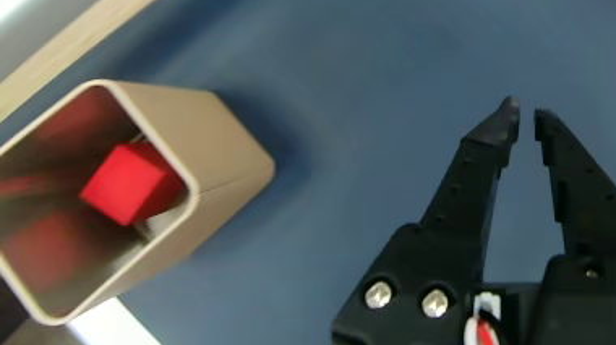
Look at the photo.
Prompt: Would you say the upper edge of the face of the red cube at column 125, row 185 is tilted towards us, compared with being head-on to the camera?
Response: Yes

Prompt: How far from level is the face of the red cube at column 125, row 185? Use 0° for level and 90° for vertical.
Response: 9 deg

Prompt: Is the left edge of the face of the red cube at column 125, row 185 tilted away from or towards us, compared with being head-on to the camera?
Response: Away from us

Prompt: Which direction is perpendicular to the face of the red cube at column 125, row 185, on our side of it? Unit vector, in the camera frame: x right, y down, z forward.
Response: [-0.39, 0.16, -0.91]

